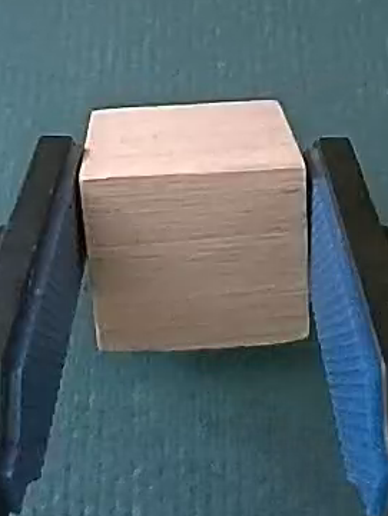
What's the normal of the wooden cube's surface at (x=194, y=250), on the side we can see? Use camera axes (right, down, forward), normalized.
(0.04, 0.49, -0.87)
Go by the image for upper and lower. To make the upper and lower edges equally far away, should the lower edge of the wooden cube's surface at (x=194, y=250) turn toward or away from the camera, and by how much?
Turn it 29° toward the camera
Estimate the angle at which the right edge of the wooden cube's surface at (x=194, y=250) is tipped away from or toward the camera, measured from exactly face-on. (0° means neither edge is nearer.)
3° away
